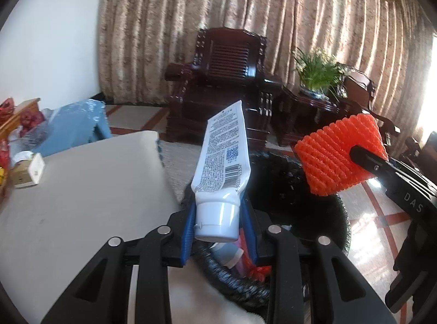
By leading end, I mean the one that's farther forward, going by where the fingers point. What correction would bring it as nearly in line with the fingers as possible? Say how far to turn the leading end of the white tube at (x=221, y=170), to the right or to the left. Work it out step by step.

Ends: upper (x=228, y=99); lower (x=213, y=242)
Axis, lower to upper (right, down, forward): [0.09, -0.71, 0.70]
Fingers: [-0.01, -0.31, 0.95]
Result: Turn it left by 6 deg.

